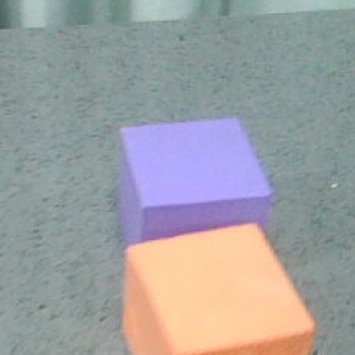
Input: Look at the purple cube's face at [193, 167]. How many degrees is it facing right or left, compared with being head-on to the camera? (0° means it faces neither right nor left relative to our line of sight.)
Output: Right by 7°
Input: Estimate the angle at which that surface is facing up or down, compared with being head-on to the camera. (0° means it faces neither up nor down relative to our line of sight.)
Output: Up by 51°
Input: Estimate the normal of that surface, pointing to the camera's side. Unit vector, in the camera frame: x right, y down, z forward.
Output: [0.06, -0.77, -0.64]
